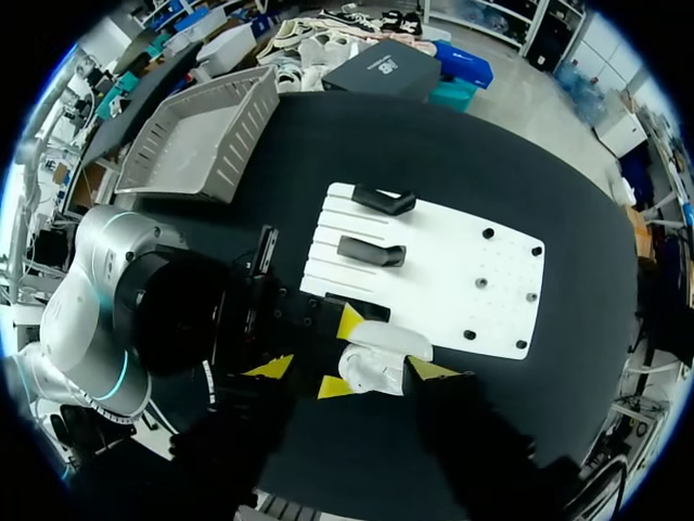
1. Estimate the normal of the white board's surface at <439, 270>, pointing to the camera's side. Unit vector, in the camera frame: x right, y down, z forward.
[-0.13, -0.15, -0.98]
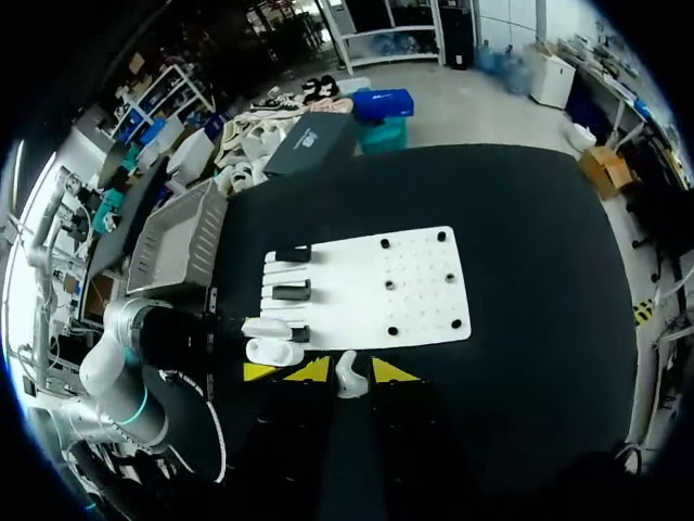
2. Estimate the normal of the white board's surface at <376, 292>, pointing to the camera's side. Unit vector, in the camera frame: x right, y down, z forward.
[-0.27, -0.37, -0.89]
